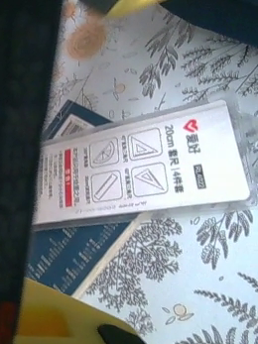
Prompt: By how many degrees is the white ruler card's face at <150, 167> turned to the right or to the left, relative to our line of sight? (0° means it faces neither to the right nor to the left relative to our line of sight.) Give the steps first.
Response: Normal (right, down, forward): [-0.35, -0.36, -0.87]
Result: 20 degrees left

